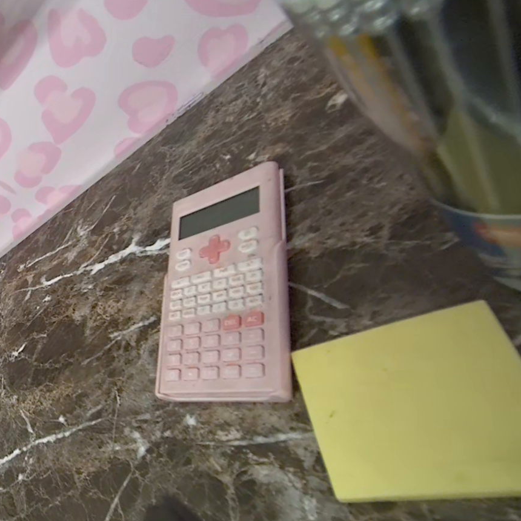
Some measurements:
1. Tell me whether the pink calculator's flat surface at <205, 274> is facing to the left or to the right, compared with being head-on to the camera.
left
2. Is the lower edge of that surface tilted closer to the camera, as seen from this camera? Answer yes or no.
yes
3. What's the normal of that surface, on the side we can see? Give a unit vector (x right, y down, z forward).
x=-0.45, y=-0.45, z=-0.77
